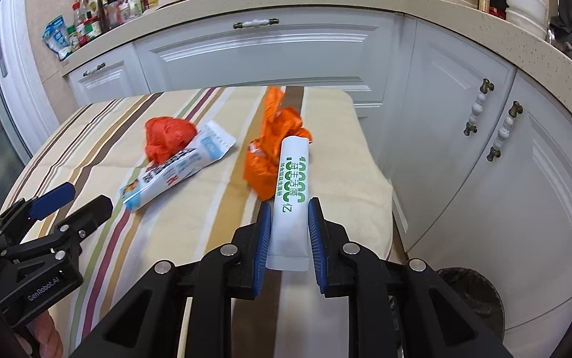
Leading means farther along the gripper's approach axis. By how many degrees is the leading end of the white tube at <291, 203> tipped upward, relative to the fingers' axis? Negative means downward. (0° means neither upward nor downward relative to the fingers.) 40
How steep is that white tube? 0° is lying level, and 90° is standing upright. 13°.
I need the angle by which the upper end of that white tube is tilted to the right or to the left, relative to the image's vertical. Right by 3°.
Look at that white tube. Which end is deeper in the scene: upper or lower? Upper.
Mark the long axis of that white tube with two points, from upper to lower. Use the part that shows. <295, 136> and <287, 270>
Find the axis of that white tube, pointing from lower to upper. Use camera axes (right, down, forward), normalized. [0.07, -0.88, 0.48]
